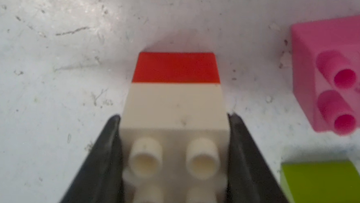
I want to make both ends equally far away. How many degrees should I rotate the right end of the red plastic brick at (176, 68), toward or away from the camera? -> turn it away from the camera by 3 degrees
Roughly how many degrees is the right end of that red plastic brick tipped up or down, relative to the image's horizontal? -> 0 degrees
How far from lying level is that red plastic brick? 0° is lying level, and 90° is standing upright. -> 1 degree
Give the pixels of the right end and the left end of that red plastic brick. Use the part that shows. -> (219, 68) and (133, 68)
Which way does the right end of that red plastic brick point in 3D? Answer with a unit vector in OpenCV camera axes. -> [1.00, 0.01, -0.04]
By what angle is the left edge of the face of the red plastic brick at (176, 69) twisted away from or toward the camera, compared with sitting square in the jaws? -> away by 2 degrees
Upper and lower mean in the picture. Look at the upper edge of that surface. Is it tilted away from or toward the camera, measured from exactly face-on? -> away
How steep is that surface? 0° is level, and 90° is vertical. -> 76 degrees
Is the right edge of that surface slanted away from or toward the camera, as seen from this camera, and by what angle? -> toward by 3 degrees
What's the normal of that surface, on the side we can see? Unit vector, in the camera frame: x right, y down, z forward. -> [-0.03, -0.60, -0.80]
